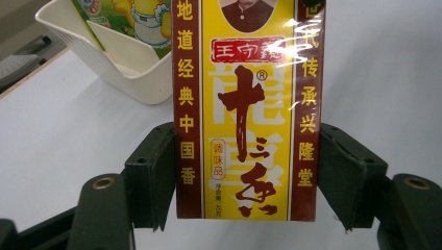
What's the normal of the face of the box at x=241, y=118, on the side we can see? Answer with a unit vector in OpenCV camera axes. x=-0.08, y=0.12, z=-0.99
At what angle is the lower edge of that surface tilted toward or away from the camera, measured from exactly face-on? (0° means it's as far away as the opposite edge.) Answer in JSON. {"direction": "away", "degrees": 5}
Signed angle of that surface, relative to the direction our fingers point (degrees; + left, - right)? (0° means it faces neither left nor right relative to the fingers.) 5
